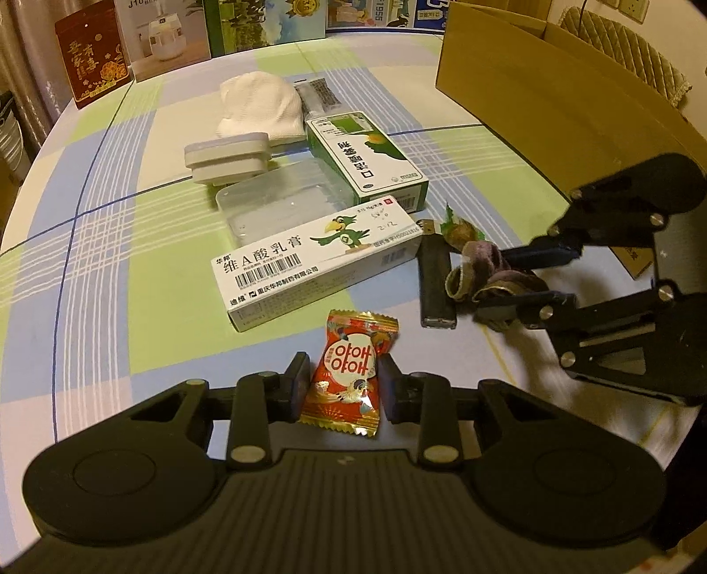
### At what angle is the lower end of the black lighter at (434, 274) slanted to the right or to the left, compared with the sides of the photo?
Right by 2°

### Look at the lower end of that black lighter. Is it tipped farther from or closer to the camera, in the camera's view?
Closer

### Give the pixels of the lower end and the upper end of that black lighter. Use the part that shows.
(435, 329) and (431, 218)

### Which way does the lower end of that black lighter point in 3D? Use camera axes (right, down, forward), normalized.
[-0.10, 0.86, -0.50]

